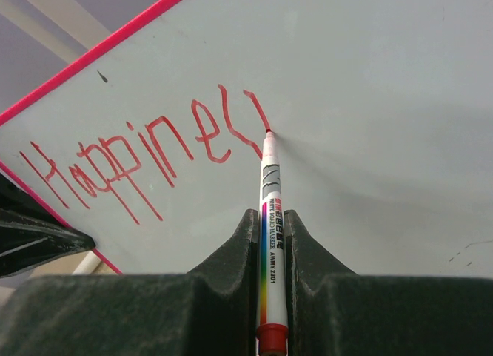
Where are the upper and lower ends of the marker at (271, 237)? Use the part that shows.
(269, 130) and (273, 355)

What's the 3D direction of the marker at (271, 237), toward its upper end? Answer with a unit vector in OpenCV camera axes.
x=0.05, y=-0.54, z=0.84

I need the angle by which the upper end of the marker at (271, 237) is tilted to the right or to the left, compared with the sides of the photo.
1 degree left

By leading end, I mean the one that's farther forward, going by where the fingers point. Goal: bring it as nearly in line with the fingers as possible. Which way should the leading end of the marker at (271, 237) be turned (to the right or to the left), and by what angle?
Turn it 1 degree right

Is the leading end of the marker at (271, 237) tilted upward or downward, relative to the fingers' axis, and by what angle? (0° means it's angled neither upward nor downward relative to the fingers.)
13 degrees down

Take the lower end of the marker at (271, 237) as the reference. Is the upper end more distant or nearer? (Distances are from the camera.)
More distant

